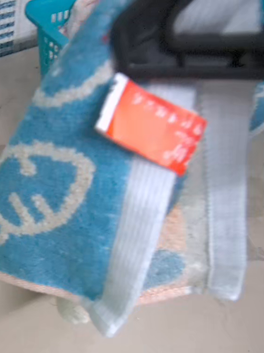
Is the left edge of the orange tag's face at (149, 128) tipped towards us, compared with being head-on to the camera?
yes
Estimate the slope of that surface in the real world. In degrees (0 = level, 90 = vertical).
52 degrees
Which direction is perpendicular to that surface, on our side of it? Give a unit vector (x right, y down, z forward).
[0.33, 0.10, -0.94]
